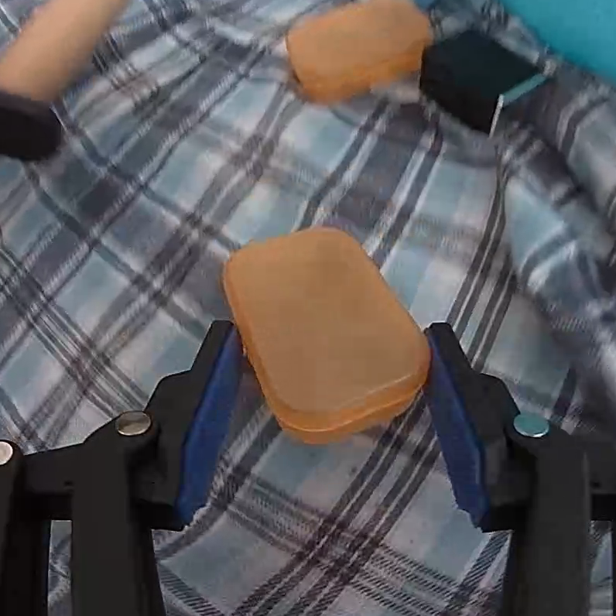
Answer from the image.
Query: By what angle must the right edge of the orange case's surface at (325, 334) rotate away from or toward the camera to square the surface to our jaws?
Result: turn it away from the camera by 6°
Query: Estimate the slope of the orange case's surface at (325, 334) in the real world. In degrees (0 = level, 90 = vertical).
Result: 11°
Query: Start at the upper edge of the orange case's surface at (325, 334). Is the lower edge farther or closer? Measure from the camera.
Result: closer
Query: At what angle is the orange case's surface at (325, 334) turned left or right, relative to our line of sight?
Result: left by 7°
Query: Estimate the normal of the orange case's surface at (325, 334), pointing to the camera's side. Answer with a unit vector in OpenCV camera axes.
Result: (-0.13, -0.54, -0.83)
